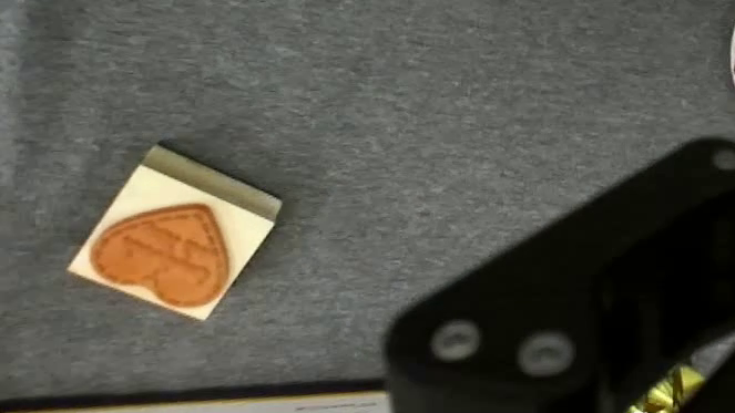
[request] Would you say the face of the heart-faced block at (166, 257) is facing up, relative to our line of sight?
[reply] no
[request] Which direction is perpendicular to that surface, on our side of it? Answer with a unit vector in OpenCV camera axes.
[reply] (-0.12, 0.50, -0.86)
